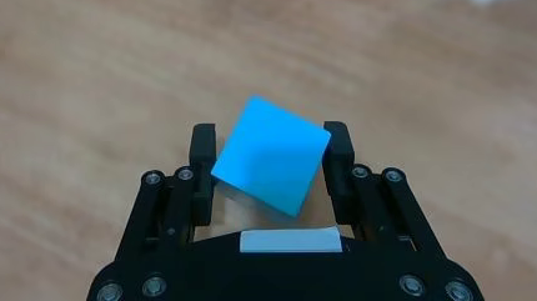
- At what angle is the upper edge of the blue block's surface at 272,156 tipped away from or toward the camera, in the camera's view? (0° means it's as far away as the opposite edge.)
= 13 degrees away from the camera
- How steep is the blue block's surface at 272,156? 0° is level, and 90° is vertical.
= 6 degrees
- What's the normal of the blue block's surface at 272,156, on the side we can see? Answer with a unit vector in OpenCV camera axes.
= (0.07, -0.24, -0.97)
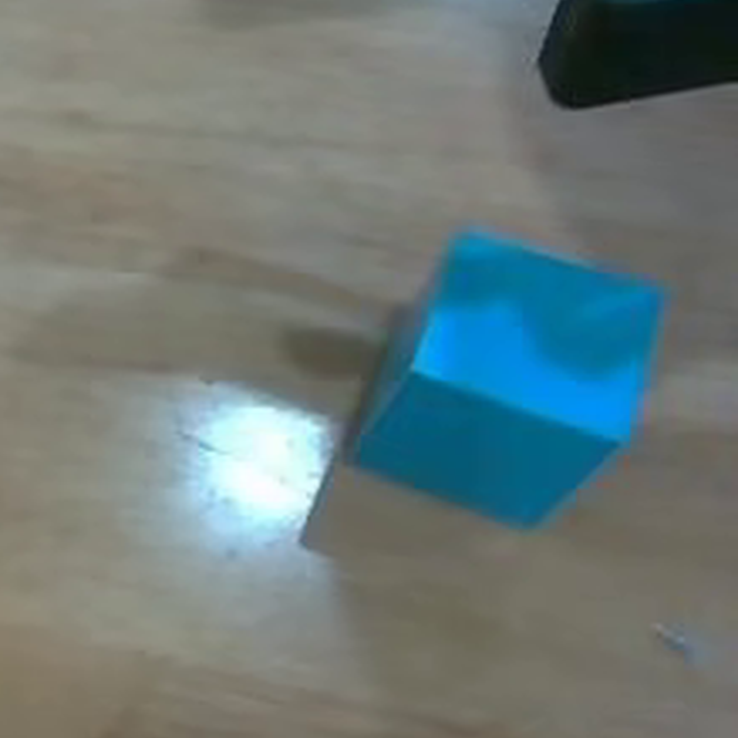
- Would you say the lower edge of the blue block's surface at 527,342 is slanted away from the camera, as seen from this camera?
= no
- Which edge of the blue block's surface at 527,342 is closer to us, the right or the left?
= the left edge
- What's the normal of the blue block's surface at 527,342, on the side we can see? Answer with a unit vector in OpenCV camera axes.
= (0.29, -0.51, -0.81)
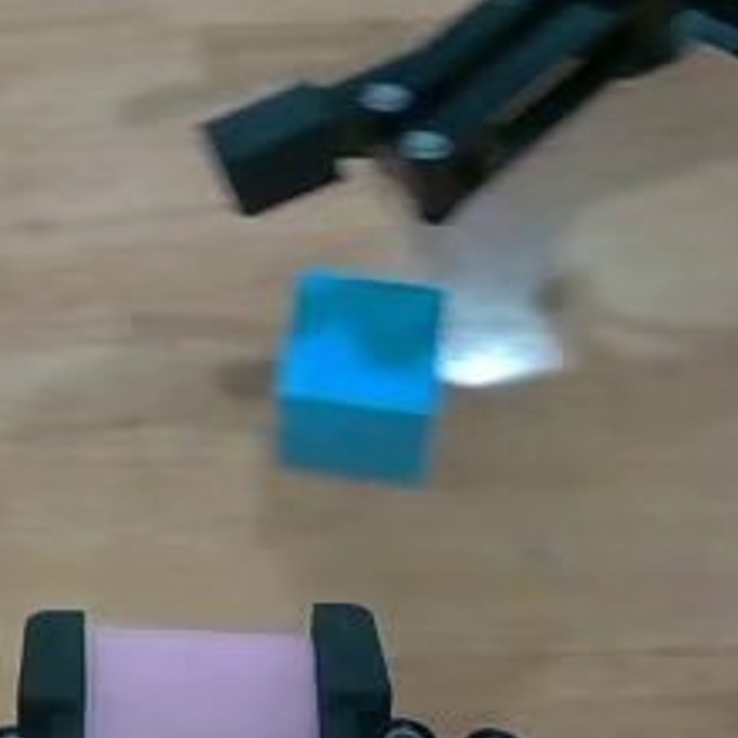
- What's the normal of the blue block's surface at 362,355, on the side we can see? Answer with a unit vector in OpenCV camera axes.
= (0.04, -0.51, -0.86)
